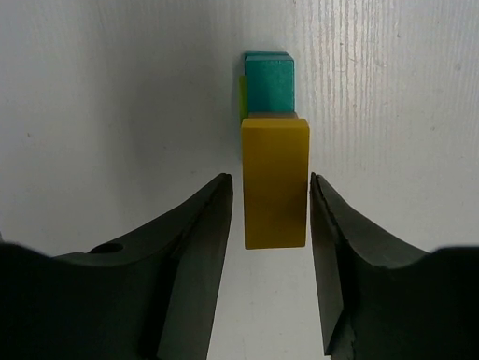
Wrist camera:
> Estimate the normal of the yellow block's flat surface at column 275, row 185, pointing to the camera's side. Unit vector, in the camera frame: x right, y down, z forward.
[-0.05, 0.40, -0.92]
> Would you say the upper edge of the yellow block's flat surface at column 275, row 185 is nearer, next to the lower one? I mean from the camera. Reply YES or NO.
YES
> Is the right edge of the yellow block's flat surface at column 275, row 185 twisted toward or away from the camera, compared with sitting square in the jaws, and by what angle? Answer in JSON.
{"direction": "away", "degrees": 4}
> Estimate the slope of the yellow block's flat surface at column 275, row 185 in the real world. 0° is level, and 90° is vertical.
2 deg
